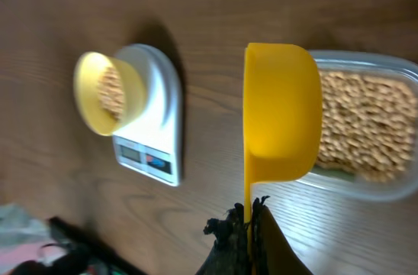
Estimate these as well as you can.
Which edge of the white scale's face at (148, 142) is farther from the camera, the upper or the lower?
Lower
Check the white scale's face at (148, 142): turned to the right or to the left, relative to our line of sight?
Left
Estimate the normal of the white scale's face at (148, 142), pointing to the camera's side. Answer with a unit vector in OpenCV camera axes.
x=-0.60, y=0.32, z=-0.73
